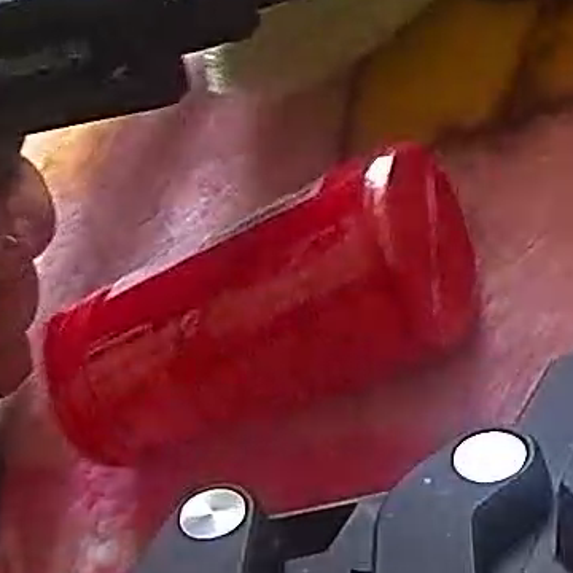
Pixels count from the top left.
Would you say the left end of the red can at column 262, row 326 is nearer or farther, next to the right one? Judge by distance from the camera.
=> Farther.
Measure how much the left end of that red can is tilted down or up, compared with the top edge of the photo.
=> Down by 25 degrees.
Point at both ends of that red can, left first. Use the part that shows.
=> column 58, row 422 and column 472, row 227
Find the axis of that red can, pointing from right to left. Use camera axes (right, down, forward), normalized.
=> [-0.74, 0.35, 0.57]
